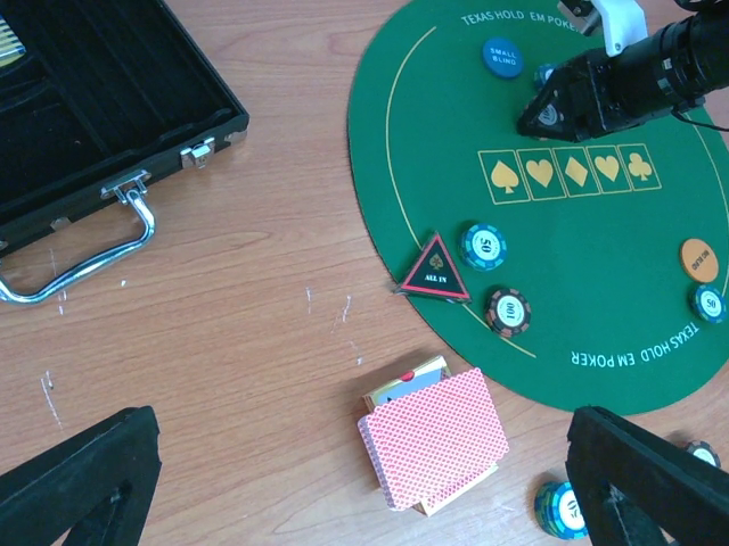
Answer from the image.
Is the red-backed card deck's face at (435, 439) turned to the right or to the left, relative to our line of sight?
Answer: to the right
